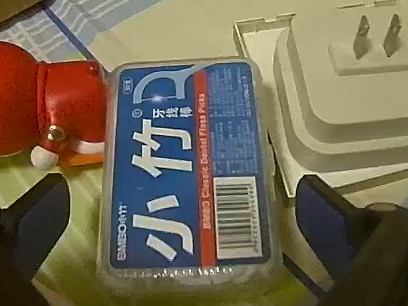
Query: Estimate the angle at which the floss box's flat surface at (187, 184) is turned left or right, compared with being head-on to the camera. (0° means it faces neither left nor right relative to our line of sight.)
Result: left by 2°
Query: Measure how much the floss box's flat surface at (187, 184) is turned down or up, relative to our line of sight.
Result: up by 23°
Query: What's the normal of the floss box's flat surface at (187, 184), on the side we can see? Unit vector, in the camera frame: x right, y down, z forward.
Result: [-0.01, -0.45, -0.89]
